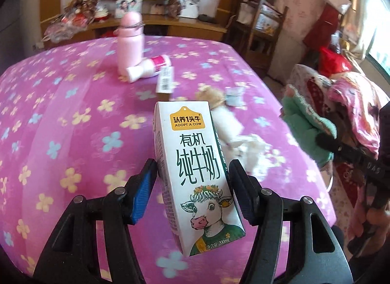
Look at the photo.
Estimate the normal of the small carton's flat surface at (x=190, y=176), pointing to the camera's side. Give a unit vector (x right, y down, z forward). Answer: [0.25, -0.36, -0.90]
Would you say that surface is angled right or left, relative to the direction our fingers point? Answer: Right
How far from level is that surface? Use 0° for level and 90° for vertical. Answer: 13 degrees
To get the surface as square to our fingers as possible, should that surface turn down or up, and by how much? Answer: Turn it down by 43 degrees
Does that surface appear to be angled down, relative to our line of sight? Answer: No
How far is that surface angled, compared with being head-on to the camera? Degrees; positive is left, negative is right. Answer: -13
